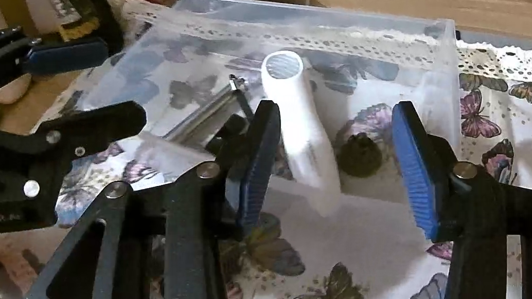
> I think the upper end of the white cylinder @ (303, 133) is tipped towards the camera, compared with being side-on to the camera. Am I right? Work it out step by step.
Ends: upper (275, 52); lower (334, 213)
Axis, lower to upper (right, down, forward): (-0.24, -0.89, 0.39)
Result: Nope.
